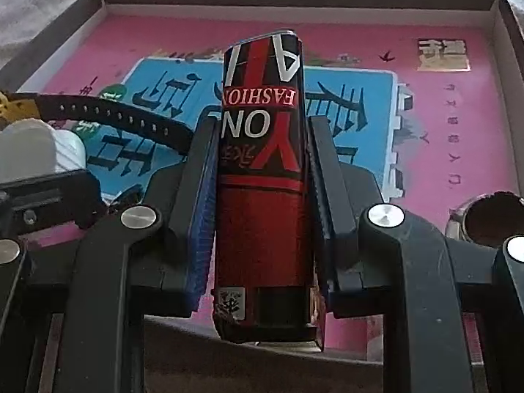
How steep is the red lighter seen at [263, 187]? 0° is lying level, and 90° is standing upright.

21 deg.

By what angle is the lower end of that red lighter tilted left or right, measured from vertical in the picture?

0 deg.

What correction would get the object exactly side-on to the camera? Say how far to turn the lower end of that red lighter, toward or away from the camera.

Turn it 14 deg away from the camera.

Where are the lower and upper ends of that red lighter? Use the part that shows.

[264, 342] and [263, 31]

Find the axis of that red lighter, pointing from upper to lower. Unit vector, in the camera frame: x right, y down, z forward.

[0.00, 0.98, -0.20]

